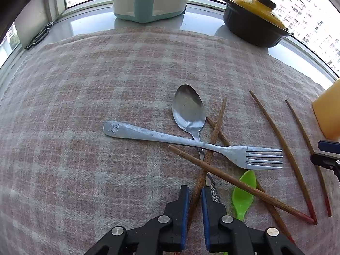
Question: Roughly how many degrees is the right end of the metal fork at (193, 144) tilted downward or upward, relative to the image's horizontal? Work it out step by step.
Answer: Ends: right (282, 165); left (103, 125)
Result: Downward by 12°.

